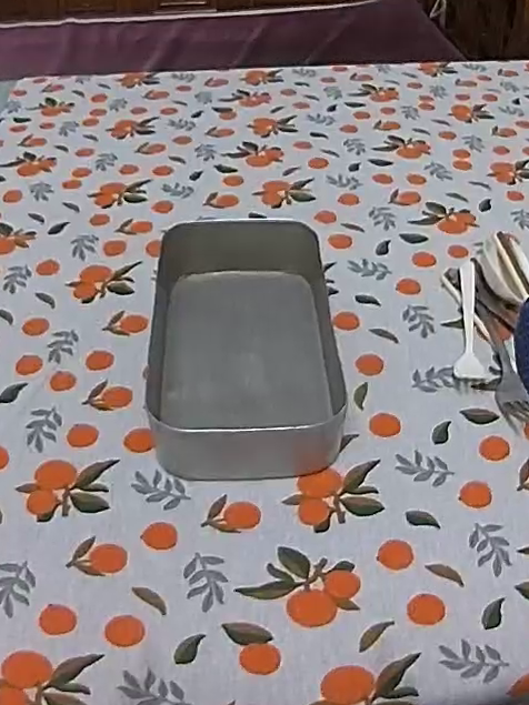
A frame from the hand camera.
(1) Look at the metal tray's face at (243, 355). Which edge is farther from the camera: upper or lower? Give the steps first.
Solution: Normal (right, down, forward): [0.01, -0.68, -0.73]
Result: the upper edge
